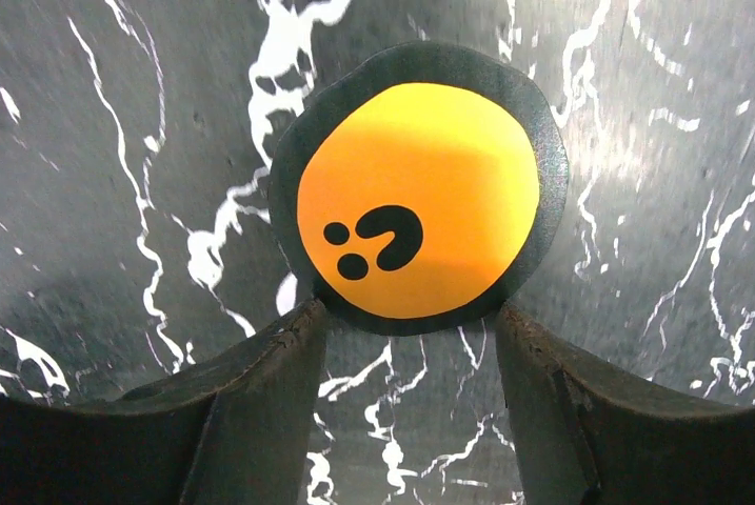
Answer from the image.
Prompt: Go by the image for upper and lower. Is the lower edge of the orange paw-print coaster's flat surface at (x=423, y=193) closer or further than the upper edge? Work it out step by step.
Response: Normal (right, down, forward): x=-0.10, y=0.50, z=-0.86
Result: further

